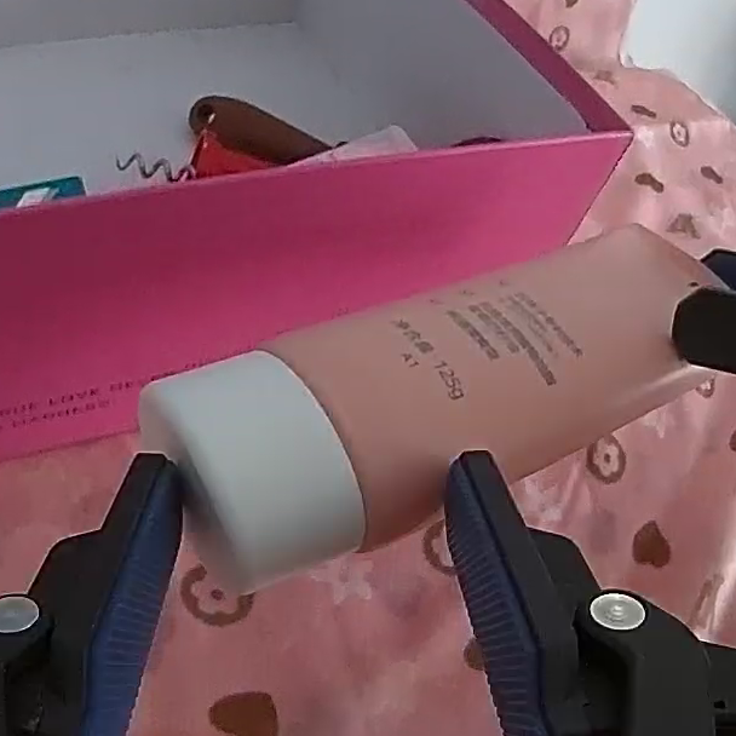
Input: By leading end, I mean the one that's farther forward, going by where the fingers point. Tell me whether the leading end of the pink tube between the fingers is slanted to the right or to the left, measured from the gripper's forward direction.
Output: right
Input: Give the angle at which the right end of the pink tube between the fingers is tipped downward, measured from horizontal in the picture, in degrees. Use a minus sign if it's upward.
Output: -23
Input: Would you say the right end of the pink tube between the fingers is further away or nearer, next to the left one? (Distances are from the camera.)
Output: further away
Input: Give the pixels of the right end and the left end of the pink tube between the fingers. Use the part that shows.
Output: (712, 272) and (162, 505)
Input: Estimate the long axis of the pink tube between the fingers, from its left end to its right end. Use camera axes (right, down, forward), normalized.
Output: (0.79, -0.28, 0.54)
